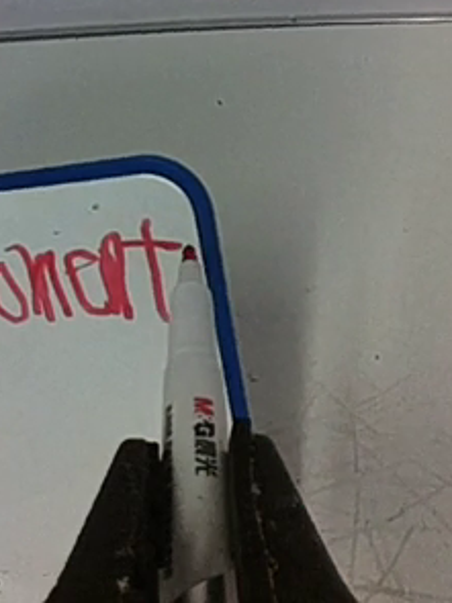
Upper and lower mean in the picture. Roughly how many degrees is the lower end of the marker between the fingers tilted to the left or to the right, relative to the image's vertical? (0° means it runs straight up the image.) 2 degrees to the right
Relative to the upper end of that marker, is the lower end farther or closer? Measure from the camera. Closer
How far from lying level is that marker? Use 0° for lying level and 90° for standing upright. 23 degrees
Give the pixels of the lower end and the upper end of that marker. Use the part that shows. 202,601 and 188,246
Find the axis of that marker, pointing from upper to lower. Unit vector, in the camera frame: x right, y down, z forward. [0.07, 0.52, -0.85]
